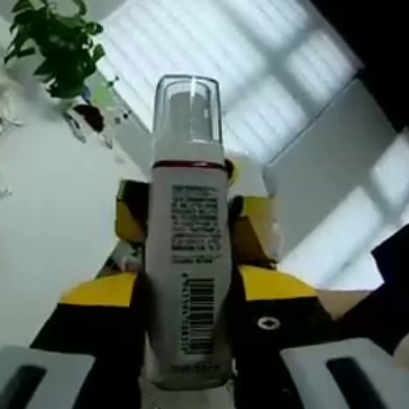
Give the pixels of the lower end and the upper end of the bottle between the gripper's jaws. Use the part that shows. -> column 185, row 389 and column 190, row 75
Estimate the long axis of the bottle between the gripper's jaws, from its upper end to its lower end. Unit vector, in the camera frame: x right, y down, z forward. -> [0.01, 0.96, -0.30]
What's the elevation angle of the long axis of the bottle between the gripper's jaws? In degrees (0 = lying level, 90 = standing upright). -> 37 degrees.
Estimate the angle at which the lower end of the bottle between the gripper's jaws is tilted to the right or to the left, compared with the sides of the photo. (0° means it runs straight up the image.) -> 1 degree left.
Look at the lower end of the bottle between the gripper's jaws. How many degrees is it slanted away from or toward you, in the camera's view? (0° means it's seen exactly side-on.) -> 15 degrees toward.
